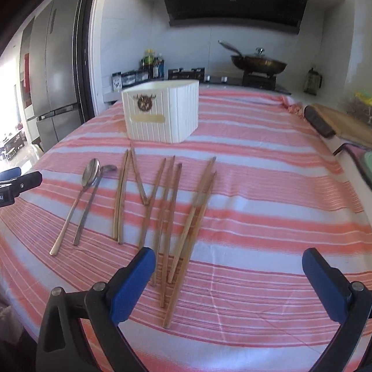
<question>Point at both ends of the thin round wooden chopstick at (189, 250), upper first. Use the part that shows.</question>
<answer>(216, 172) and (165, 328)</answer>
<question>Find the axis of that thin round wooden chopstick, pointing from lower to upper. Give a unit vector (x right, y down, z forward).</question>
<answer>[0.32, -0.61, 0.73]</answer>
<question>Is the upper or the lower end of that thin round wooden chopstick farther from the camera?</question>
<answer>the upper end</answer>
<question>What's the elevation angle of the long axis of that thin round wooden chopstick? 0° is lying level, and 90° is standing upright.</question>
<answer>2°</answer>
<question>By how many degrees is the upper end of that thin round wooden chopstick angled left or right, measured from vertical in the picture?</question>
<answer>right by 18°</answer>
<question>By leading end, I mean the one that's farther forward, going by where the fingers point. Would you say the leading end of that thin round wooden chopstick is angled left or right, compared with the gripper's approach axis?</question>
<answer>right</answer>
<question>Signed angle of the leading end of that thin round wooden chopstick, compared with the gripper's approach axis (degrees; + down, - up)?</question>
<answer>-26</answer>
